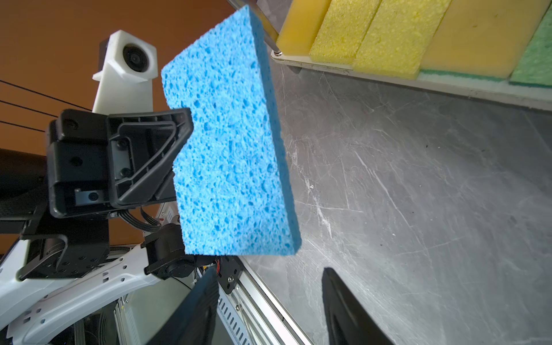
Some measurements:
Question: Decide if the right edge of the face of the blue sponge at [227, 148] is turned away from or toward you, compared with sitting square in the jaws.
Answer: Toward me.

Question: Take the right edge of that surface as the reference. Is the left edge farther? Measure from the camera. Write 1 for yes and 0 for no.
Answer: 1

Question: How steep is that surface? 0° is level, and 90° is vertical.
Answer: 17 degrees.

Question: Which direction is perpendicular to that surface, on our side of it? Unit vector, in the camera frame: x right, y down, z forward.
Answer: [-0.43, 0.06, -0.90]

